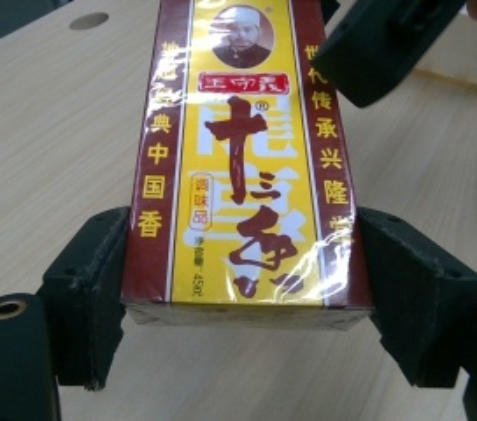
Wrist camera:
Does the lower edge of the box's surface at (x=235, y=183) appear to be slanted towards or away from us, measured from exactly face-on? towards us
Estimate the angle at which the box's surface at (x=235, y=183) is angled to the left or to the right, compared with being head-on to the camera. 5° to the right
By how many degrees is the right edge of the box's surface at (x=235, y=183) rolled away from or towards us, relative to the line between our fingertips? 1° away from us
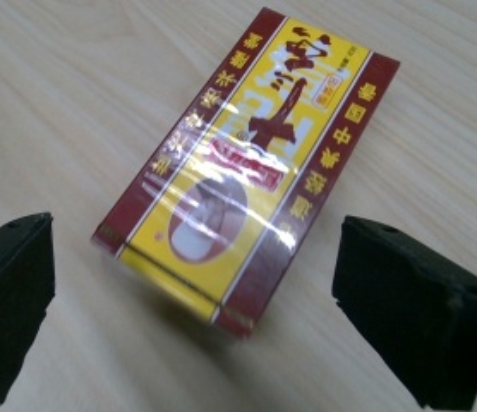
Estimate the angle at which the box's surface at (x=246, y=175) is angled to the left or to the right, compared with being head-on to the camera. 9° to the right
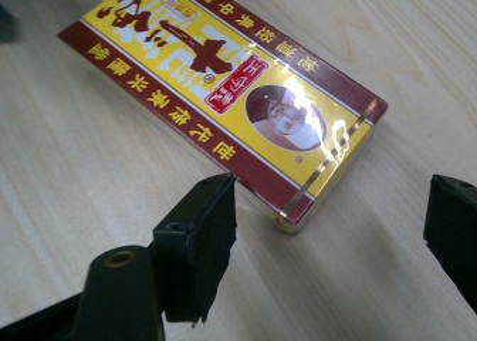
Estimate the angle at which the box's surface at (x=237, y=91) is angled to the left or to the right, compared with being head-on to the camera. 9° to the left
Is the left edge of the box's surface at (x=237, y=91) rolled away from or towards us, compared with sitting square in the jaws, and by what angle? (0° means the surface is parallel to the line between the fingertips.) 2° towards us
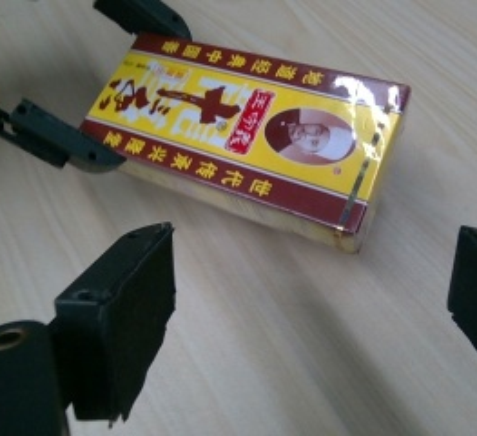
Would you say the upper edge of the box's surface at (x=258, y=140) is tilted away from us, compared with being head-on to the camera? yes
